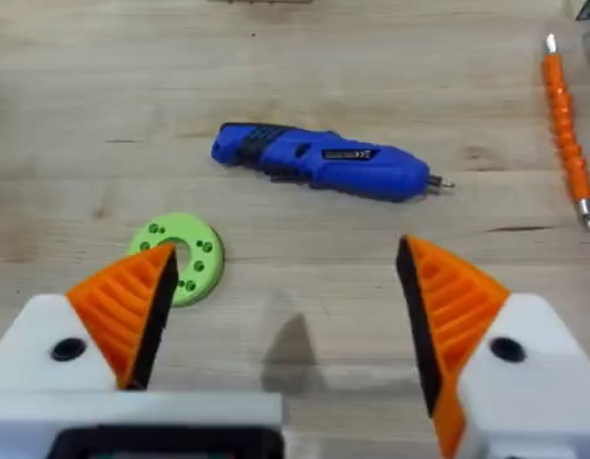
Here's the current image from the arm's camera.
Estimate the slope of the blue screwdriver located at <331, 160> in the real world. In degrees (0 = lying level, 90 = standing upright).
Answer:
2 deg
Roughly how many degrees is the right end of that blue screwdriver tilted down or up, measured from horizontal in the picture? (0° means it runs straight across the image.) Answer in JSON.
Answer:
{"direction": "down", "degrees": 12}
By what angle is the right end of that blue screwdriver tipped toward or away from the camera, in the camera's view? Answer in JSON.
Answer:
{"direction": "toward", "degrees": 10}
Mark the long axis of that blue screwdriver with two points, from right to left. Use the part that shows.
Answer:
<454, 187> and <214, 135>
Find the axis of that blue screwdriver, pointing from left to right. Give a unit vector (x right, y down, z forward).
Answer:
[0.95, 0.25, -0.21]
